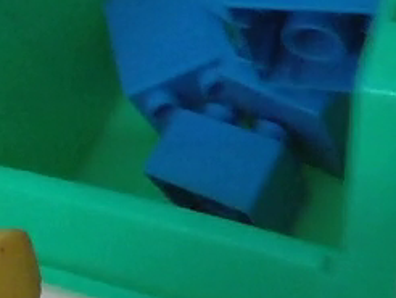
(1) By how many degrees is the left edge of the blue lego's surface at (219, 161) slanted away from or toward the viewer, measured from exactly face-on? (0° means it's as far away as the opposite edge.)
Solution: 19 deg away
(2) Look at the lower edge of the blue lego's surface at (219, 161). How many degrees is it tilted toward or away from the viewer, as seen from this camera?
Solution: 26 deg toward
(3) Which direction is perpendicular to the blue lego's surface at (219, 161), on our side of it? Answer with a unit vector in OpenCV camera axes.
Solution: x=-0.33, y=-0.44, z=-0.84
